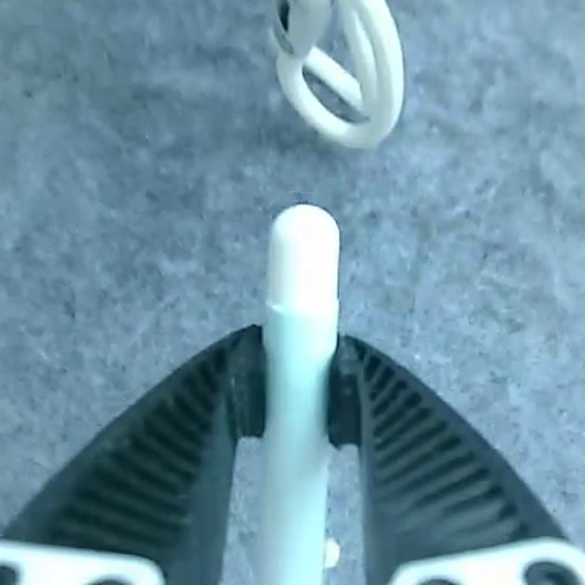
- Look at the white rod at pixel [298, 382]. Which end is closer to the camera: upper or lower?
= upper
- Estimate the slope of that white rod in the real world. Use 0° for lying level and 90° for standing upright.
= 23 degrees
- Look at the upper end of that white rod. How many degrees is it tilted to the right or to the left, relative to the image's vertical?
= 2 degrees right
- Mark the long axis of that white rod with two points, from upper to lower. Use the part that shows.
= [304, 205] and [291, 584]
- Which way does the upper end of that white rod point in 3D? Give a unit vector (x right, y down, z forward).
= x=0.02, y=-0.93, z=-0.36
